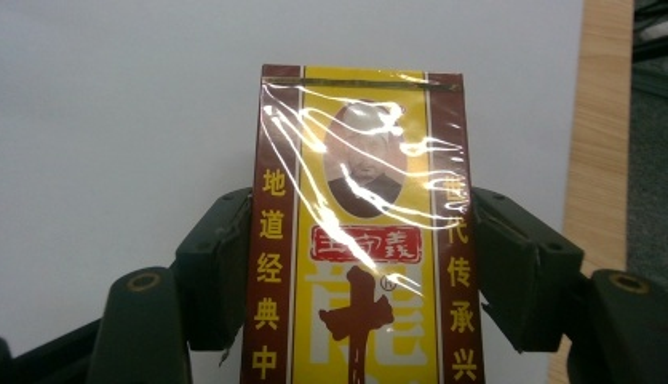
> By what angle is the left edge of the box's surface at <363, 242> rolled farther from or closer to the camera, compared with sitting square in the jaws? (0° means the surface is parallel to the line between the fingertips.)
Closer to the camera by 1°
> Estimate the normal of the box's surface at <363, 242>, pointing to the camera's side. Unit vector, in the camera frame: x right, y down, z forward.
x=0.05, y=-0.26, z=-0.97
